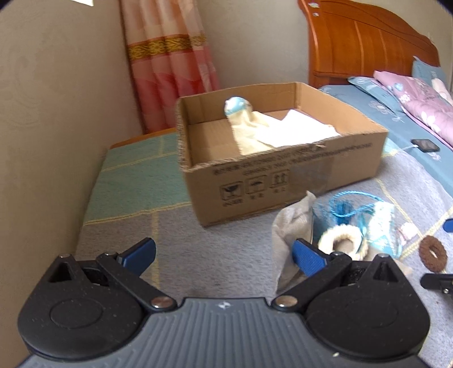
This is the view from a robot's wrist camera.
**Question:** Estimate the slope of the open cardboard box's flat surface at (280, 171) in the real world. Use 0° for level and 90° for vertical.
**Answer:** 89 degrees

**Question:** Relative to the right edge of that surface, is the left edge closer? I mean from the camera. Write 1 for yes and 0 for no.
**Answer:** 1

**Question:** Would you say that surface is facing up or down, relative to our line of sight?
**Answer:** Down

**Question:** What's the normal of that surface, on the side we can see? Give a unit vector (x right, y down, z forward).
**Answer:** (0.25, 0.61, -0.75)

